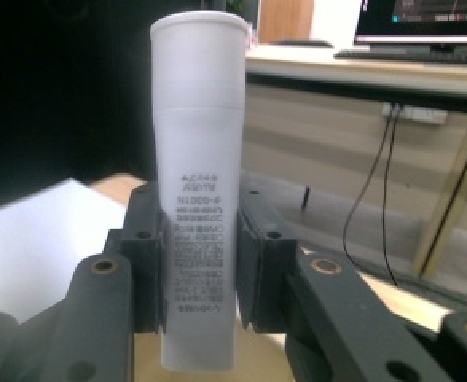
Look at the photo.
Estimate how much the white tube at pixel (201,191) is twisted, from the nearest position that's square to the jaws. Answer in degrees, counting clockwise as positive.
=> -1
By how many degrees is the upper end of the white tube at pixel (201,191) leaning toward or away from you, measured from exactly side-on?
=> toward by 7°
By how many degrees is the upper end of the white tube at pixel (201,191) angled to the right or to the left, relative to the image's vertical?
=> 0°
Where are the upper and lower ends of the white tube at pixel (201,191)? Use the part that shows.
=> (201,11) and (200,371)
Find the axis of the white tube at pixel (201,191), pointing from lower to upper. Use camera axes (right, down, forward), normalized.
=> x=0.01, y=-1.00, z=-0.09
